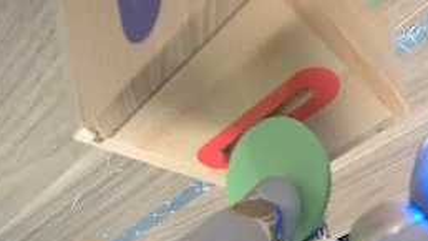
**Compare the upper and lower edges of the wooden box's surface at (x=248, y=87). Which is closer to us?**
the upper edge

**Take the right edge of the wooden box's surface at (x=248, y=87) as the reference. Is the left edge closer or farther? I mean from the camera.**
closer

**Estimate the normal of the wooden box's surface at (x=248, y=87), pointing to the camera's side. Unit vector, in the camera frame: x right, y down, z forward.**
(0.11, 0.81, -0.57)

